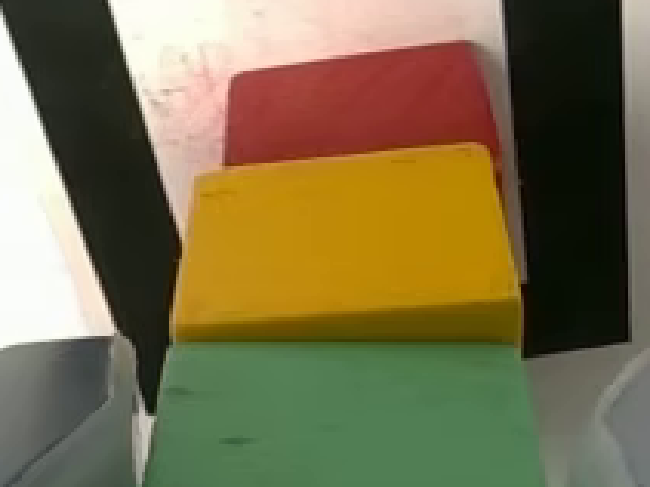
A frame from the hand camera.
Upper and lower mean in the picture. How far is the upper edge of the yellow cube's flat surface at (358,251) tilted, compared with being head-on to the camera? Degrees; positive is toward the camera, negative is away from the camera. -59
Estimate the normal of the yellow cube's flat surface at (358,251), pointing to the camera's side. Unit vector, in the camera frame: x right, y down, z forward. x=-0.08, y=-0.85, z=-0.51
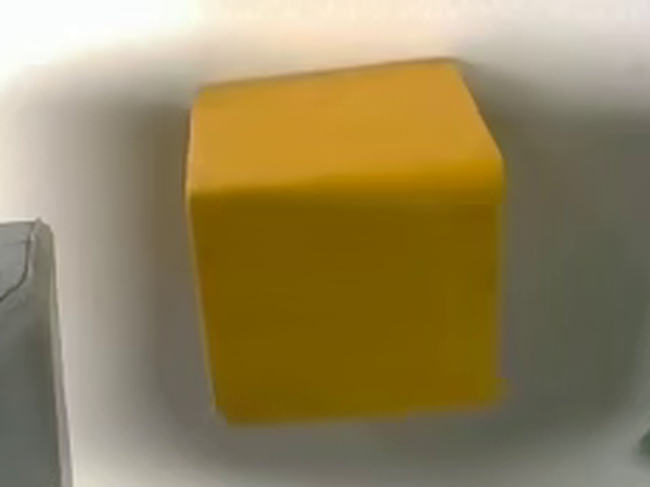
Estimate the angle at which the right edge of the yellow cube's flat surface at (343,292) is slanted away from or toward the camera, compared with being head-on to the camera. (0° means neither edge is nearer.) Away by 7 degrees.
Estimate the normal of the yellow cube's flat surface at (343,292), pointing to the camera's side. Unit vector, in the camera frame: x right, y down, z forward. x=0.10, y=0.47, z=-0.88
